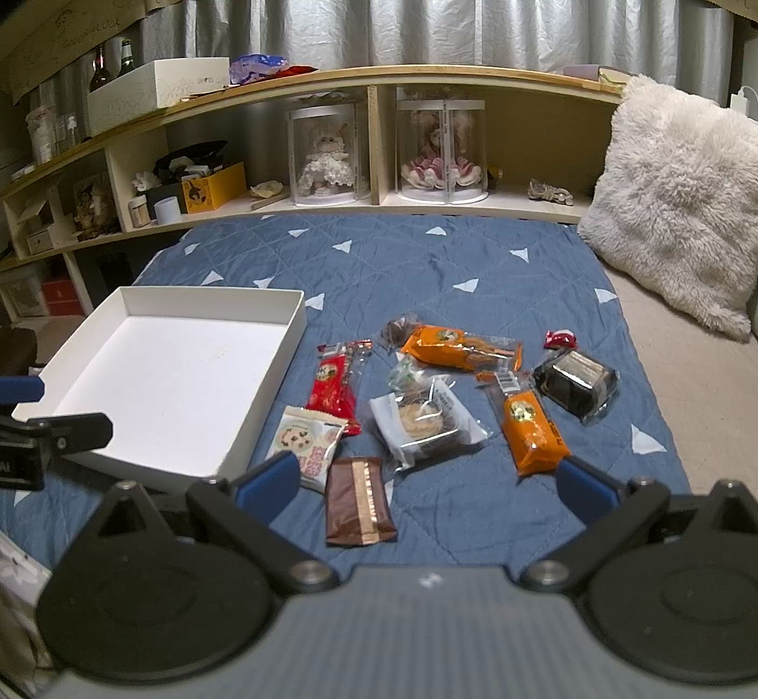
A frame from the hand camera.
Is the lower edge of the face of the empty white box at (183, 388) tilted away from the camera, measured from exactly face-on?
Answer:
no
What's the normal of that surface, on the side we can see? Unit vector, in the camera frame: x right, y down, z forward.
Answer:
(-0.02, -0.77, -0.64)
